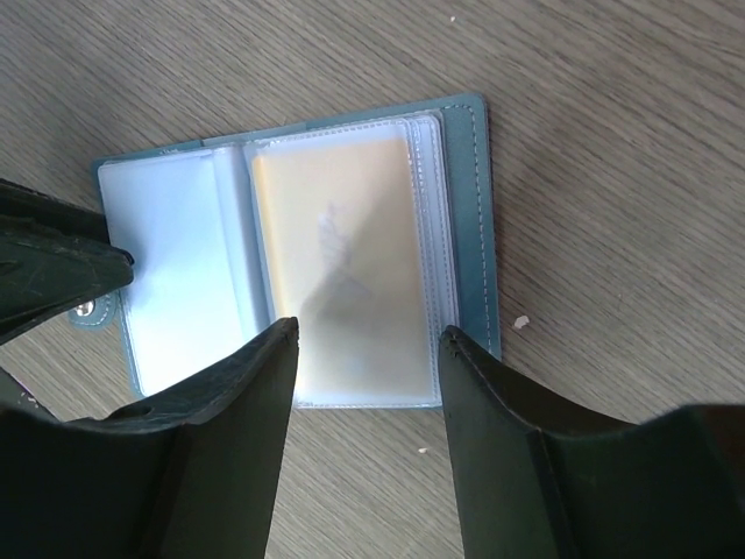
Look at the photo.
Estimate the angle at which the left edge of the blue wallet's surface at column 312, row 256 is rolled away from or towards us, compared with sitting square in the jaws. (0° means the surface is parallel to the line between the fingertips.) away by 16 degrees
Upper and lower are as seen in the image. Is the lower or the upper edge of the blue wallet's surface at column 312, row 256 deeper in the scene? lower
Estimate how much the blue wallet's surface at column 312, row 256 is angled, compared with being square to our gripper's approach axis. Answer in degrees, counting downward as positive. -36
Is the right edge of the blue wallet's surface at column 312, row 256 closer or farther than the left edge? closer
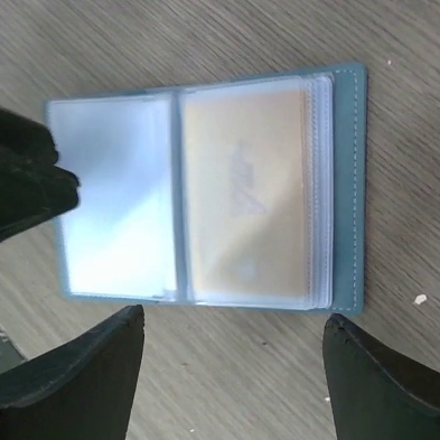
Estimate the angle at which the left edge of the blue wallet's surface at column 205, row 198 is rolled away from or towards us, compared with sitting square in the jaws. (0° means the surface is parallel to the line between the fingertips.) away by 21 degrees
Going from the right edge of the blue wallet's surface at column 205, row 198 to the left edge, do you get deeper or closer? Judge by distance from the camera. deeper
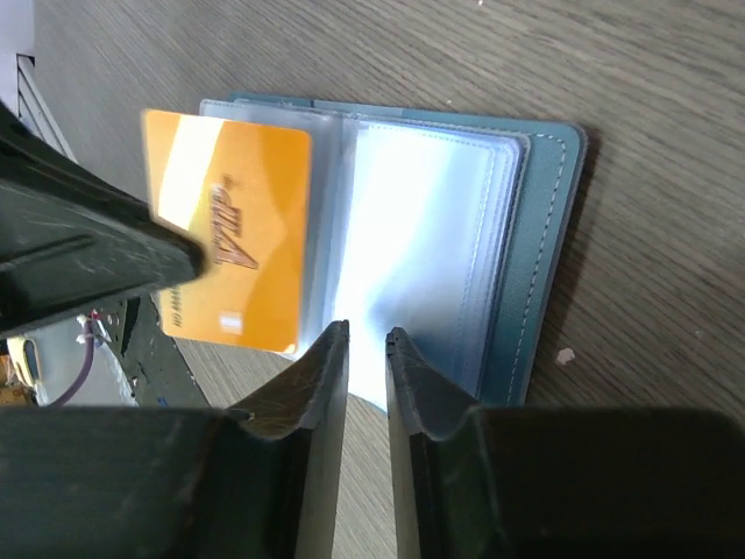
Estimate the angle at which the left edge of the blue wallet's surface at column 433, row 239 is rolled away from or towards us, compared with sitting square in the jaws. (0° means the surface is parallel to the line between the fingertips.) away by 42 degrees
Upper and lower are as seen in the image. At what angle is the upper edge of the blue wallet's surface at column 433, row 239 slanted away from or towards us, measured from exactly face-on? towards by 6 degrees
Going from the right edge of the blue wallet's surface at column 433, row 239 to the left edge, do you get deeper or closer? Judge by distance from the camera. deeper
